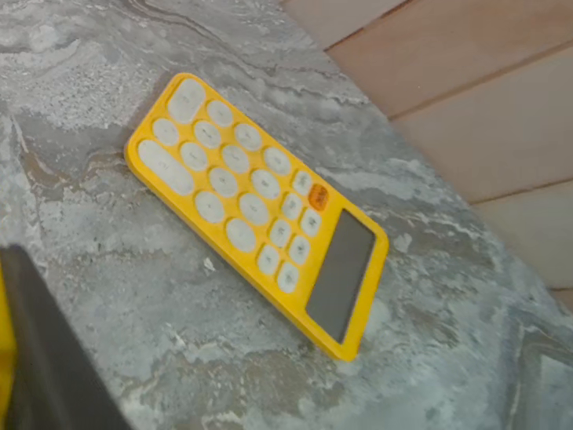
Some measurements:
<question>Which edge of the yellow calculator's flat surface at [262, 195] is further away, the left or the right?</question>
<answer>the right edge</answer>
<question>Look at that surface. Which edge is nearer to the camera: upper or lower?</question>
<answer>the lower edge</answer>
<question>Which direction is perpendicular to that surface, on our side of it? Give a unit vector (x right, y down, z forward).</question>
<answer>(0.62, -0.29, -0.73)</answer>
